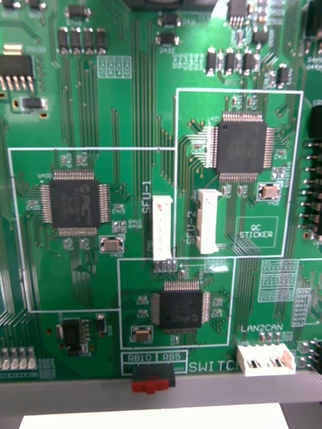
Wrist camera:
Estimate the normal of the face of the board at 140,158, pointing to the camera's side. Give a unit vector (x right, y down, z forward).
[0.07, 0.25, -0.97]

